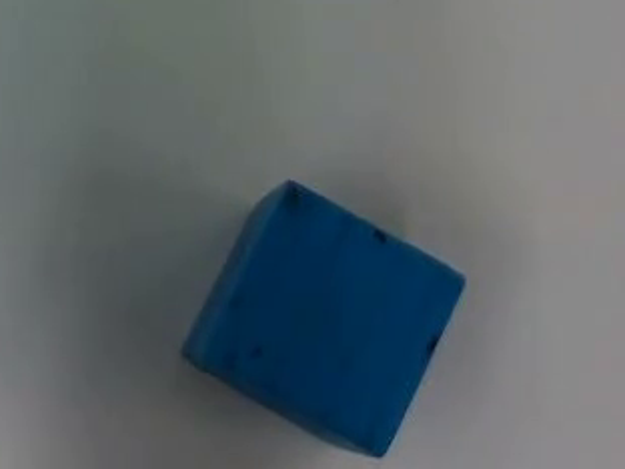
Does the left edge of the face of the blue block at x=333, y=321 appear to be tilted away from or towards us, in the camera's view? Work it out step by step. Normal (right, down, forward): x=0.18, y=-0.14, z=-0.97
Result: towards us
